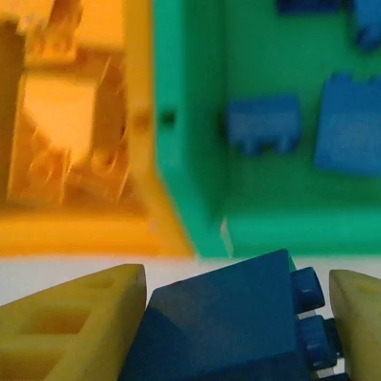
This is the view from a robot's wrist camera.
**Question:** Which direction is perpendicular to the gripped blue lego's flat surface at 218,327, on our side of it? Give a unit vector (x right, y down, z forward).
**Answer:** [-0.40, -0.85, -0.33]

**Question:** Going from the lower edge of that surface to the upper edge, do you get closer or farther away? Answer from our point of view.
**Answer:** farther away

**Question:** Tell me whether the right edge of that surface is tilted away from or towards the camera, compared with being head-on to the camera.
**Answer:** towards

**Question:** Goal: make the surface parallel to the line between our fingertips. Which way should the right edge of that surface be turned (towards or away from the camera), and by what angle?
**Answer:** turn it 22 degrees away from the camera

